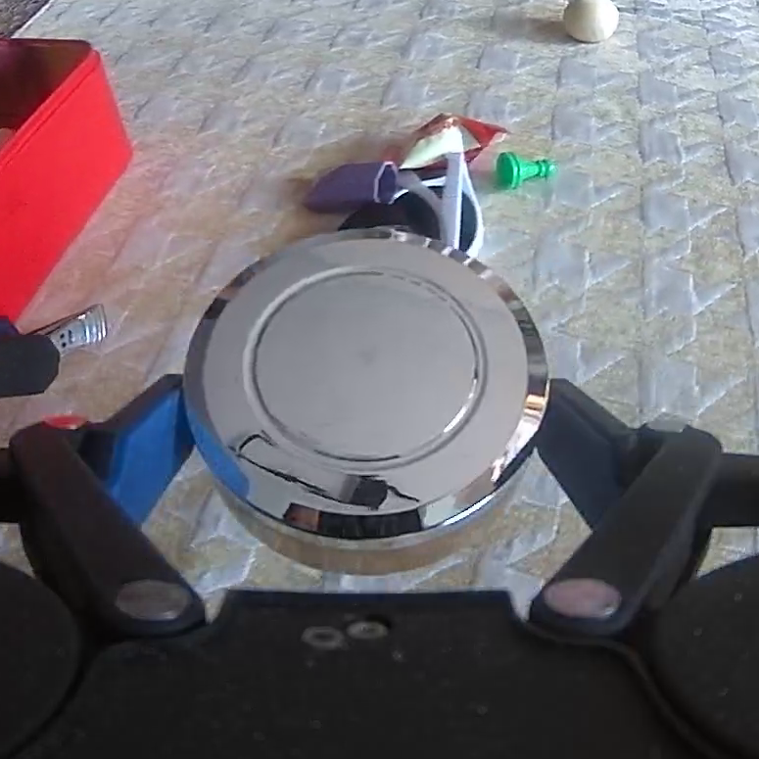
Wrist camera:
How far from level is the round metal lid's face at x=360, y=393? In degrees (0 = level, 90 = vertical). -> 8 deg
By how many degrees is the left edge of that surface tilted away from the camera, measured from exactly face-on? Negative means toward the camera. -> 3
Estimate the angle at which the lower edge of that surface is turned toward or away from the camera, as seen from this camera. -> toward by 24 deg
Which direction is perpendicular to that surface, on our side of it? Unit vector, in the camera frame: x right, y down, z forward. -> x=-0.03, y=-0.43, z=-0.90
